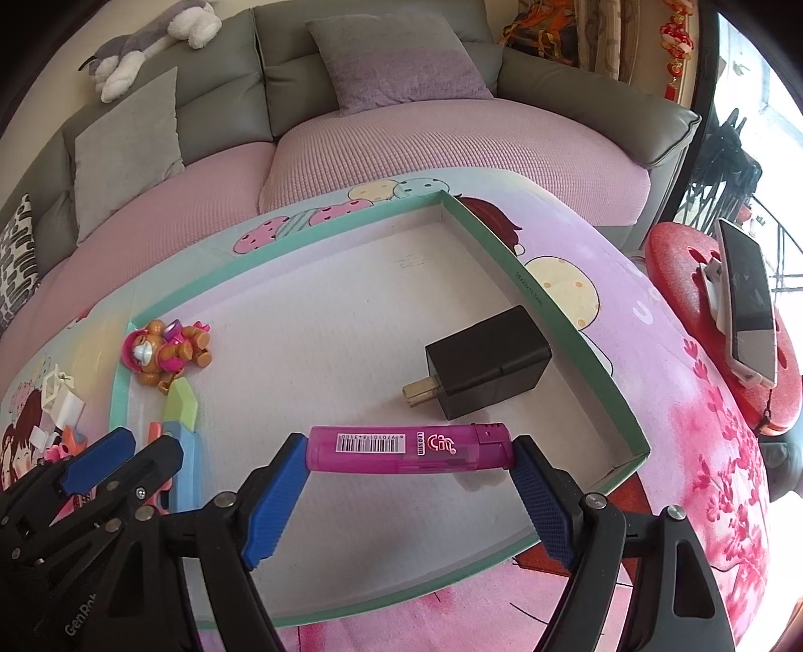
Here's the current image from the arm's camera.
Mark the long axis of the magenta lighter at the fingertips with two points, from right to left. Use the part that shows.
513,443 and 305,451
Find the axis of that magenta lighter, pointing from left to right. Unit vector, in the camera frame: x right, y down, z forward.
[1.00, -0.03, 0.01]
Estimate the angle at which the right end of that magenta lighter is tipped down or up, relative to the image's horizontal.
2° up
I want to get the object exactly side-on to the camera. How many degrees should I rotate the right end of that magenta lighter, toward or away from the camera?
turn it 1° toward the camera
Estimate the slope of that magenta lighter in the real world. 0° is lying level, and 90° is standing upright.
5°
